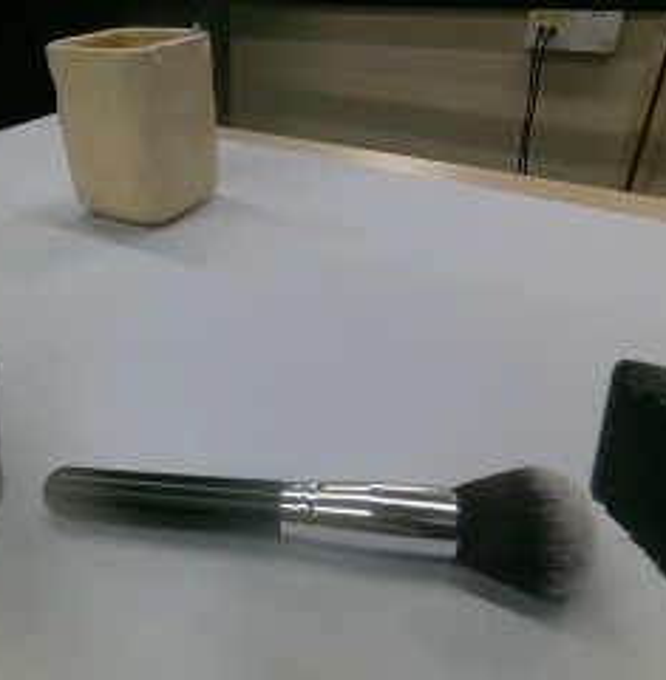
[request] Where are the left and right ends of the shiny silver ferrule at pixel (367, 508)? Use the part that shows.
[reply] (281, 501) and (457, 515)
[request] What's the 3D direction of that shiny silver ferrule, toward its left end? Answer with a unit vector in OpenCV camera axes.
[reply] x=-1.00, y=-0.03, z=0.06
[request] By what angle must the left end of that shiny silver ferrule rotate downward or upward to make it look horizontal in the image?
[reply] Turn it down by 5 degrees
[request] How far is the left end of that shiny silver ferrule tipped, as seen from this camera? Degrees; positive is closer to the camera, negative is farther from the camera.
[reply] 0
